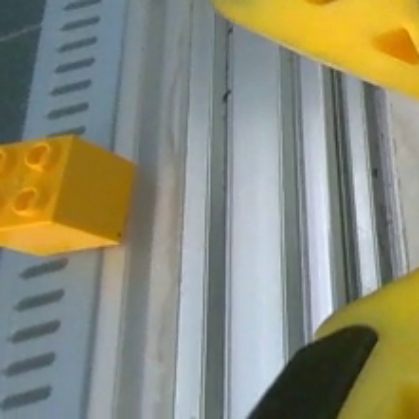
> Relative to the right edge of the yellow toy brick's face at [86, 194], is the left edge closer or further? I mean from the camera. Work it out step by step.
Normal (right, down, forward): (0.86, -0.06, -0.51)
Result: closer
